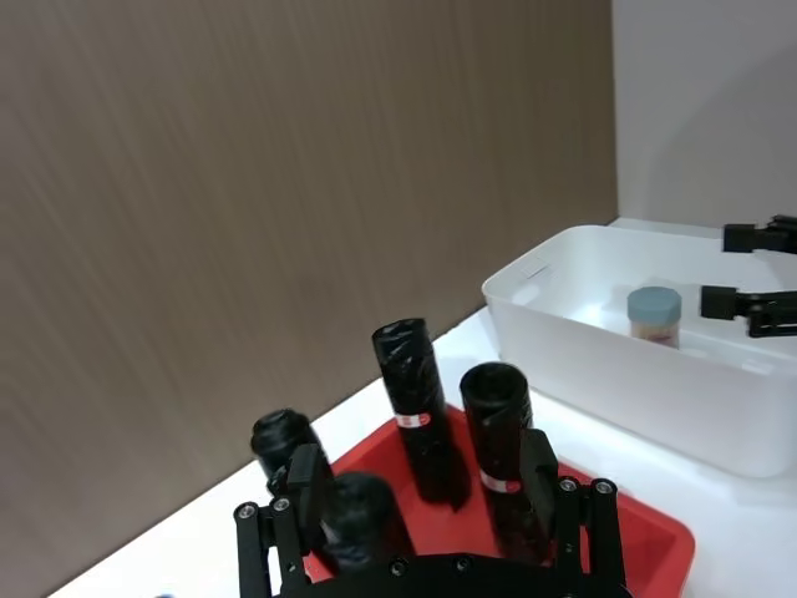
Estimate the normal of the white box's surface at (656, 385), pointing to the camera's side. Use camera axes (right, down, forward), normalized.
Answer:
(-0.73, 0.52, -0.45)
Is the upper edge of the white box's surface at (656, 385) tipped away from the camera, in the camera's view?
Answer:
no
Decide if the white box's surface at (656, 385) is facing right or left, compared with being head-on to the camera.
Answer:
left
